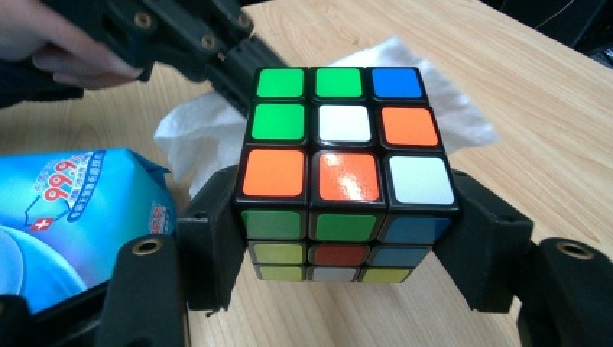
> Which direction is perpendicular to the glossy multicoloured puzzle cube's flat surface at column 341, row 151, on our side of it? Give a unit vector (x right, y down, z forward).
(0.01, -0.58, -0.82)
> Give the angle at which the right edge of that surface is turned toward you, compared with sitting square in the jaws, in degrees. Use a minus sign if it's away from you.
0
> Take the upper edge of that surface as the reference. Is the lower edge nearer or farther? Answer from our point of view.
nearer
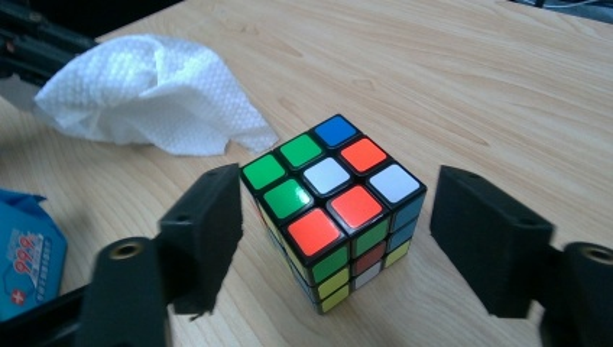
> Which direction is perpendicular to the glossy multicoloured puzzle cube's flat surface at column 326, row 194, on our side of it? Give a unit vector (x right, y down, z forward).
(-0.10, -0.61, -0.78)
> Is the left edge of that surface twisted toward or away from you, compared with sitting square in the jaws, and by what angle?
away by 6°
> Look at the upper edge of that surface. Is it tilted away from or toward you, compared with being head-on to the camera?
away
